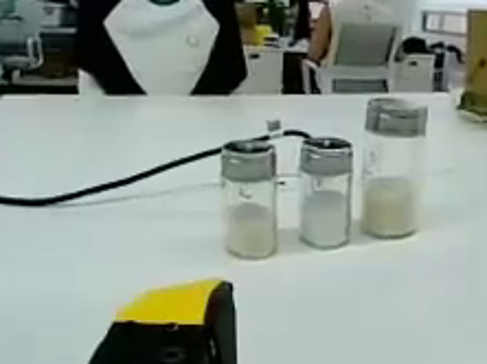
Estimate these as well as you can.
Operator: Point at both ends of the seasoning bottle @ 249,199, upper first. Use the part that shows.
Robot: 247,141 and 253,257
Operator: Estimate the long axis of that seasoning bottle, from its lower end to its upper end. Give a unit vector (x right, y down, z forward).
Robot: x=-0.03, y=-0.95, z=-0.31
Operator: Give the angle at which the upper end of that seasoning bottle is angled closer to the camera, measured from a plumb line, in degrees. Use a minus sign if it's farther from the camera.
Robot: -2
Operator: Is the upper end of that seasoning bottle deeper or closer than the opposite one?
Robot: closer
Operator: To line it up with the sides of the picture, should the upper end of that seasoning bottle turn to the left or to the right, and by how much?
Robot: turn it right by 3 deg
